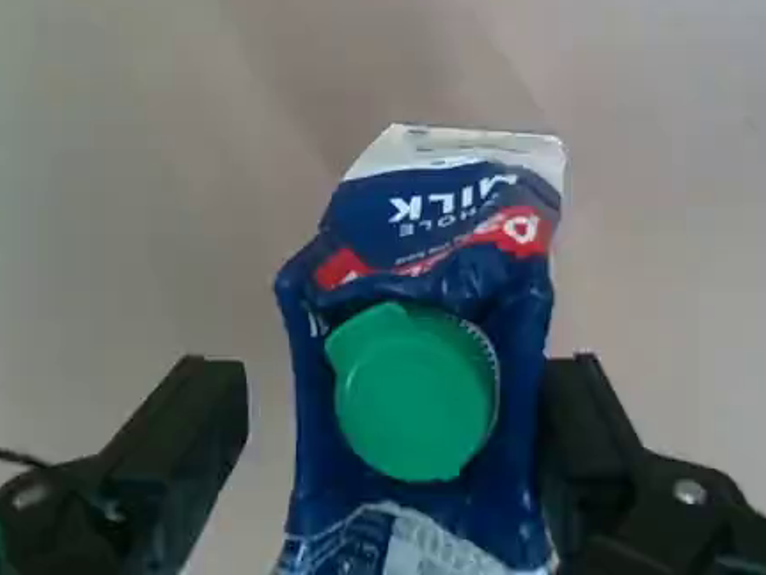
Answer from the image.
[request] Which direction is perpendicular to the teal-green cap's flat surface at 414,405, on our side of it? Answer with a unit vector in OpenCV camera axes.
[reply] (-0.17, 0.30, -0.94)
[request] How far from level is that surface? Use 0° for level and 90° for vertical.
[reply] 8°.
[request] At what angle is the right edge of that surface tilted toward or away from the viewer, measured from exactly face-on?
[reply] 8° toward.
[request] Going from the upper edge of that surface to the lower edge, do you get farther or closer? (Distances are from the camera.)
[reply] Farther.
